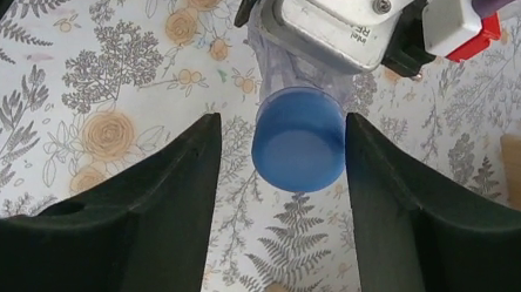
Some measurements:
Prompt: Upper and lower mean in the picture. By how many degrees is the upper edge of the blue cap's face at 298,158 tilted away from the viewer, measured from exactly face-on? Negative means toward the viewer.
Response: -37

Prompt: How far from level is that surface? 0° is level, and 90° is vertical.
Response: 38°

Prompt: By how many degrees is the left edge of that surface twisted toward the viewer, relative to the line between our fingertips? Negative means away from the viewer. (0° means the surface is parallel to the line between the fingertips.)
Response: 0

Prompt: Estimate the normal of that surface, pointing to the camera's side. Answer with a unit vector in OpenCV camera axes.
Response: [-0.05, 0.57, -0.82]

